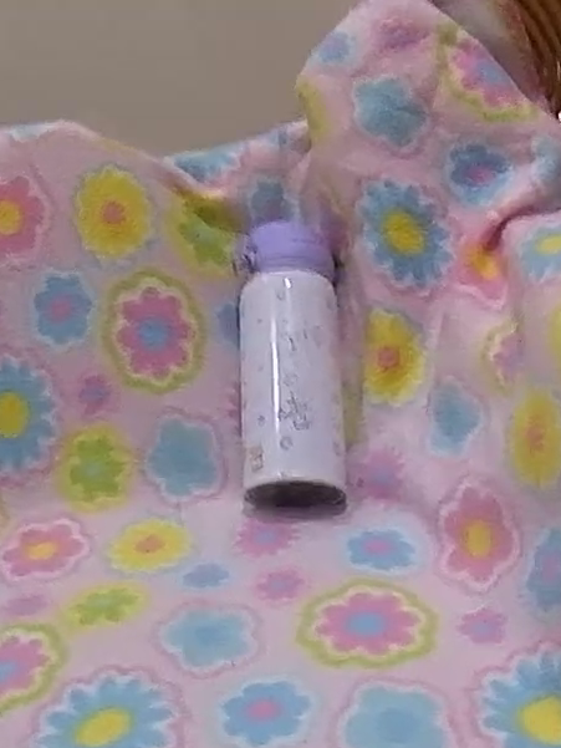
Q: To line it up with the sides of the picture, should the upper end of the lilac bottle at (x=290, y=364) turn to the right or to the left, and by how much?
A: Turn it right by 2°.
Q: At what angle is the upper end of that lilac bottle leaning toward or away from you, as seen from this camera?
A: Away by 28°.
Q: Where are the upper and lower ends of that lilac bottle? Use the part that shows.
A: (x=284, y=222) and (x=294, y=508)
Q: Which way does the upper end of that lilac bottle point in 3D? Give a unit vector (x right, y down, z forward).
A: (-0.01, -0.89, 0.45)
